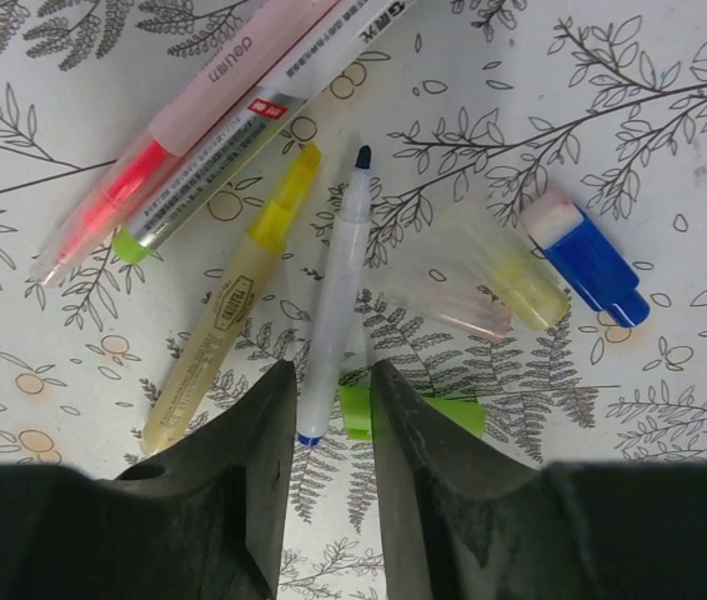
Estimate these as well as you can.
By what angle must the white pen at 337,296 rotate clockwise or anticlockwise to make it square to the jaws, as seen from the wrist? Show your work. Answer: Ends: upper 368,146; lower 307,445
Axis, lower to upper (right, down, forward): (0.19, -0.85, -0.49)
Fingers: (-0.02, -0.76, 0.65)
Result: Turn it 11° anticlockwise
